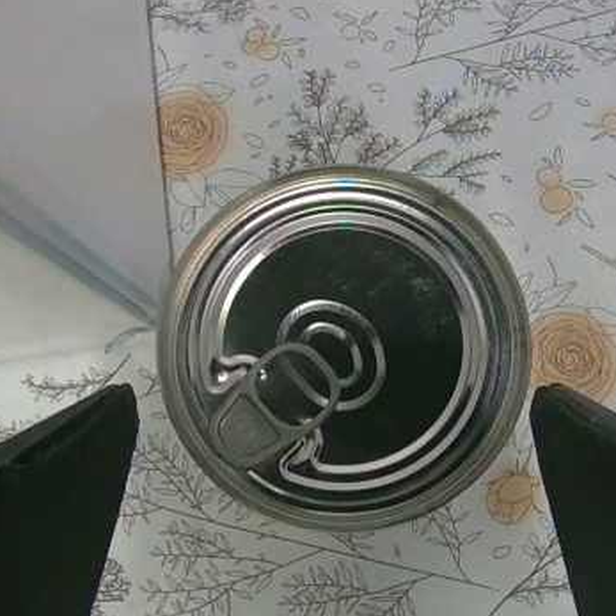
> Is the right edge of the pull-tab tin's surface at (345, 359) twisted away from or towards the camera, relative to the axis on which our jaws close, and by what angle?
0°
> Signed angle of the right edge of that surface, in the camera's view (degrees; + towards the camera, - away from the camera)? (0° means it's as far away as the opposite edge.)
0
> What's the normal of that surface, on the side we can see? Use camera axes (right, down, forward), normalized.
x=-0.05, y=-0.16, z=-0.99
